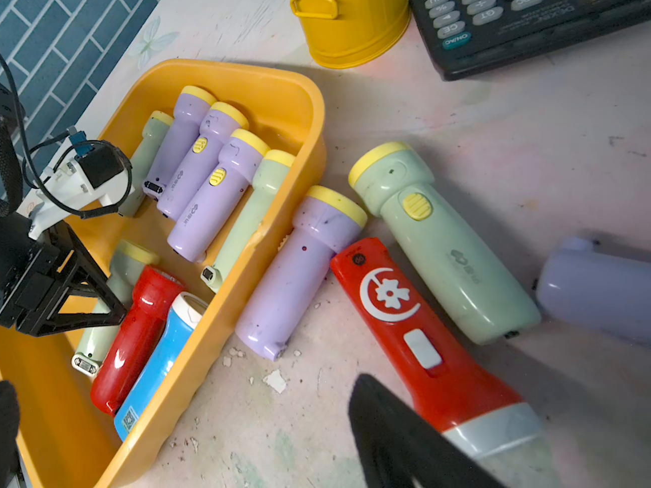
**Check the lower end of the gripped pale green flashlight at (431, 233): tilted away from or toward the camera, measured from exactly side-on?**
toward the camera

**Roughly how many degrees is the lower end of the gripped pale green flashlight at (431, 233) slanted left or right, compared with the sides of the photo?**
37° right

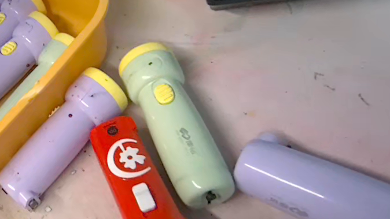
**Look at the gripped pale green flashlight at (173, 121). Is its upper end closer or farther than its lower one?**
farther

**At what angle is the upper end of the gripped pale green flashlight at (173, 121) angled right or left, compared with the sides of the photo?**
25° left

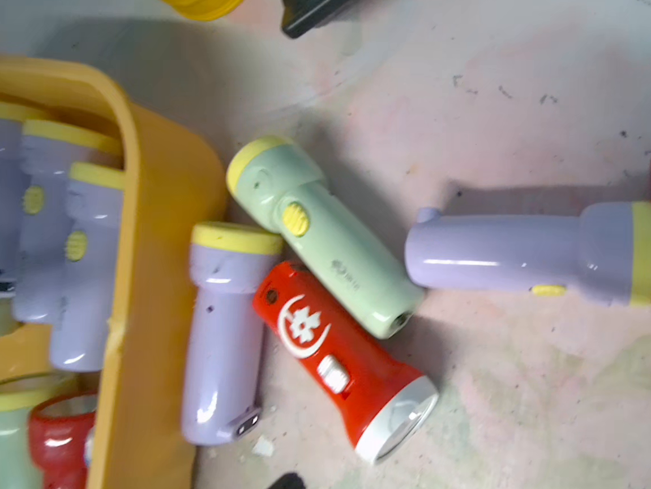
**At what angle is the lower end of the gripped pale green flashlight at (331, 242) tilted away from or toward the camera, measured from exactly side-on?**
26° toward the camera

